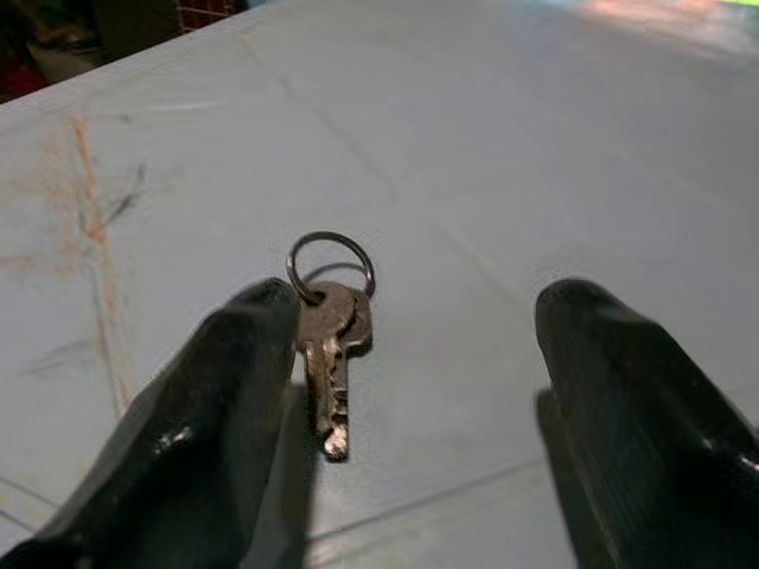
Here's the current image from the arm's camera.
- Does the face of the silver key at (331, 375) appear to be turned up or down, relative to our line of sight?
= Up
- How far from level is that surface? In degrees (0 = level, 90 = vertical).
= 8°
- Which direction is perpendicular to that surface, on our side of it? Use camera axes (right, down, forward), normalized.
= (0.17, -0.68, -0.71)
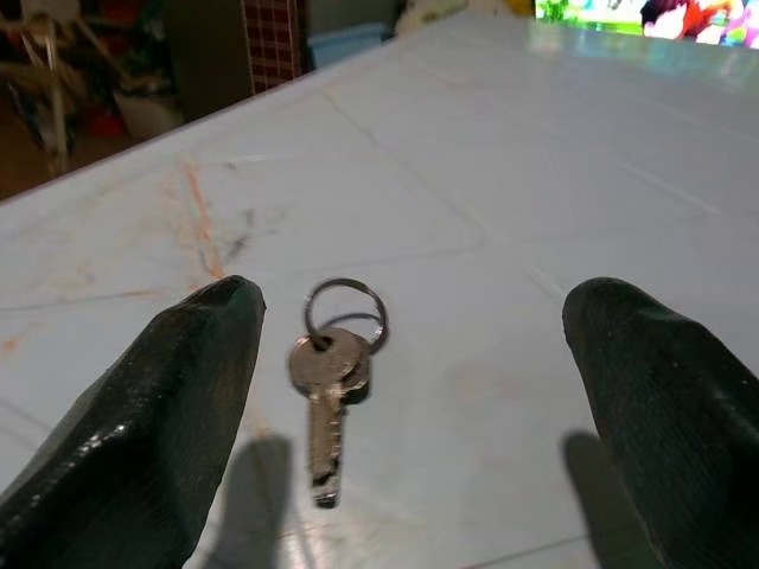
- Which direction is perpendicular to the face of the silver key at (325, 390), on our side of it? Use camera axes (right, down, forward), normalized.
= (-0.04, -0.74, -0.67)
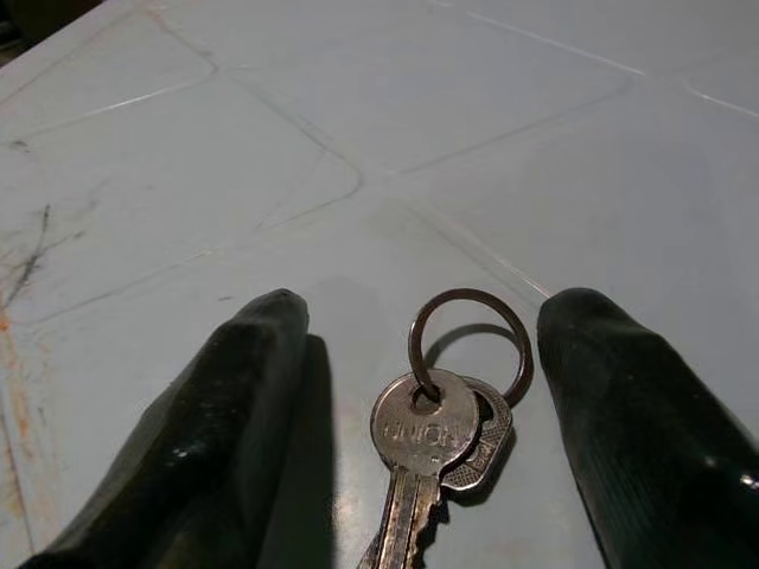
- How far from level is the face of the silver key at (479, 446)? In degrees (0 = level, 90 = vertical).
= 5°
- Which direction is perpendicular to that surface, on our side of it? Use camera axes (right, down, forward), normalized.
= (-0.15, -0.67, -0.73)
